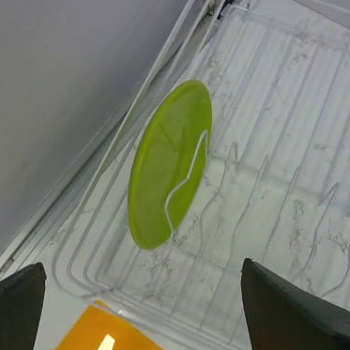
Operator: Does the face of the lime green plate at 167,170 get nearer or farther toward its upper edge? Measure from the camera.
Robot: nearer
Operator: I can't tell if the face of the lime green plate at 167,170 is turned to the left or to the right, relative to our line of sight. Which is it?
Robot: to the right
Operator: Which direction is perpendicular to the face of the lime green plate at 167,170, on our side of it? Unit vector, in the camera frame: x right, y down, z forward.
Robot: x=0.90, y=0.26, z=-0.34
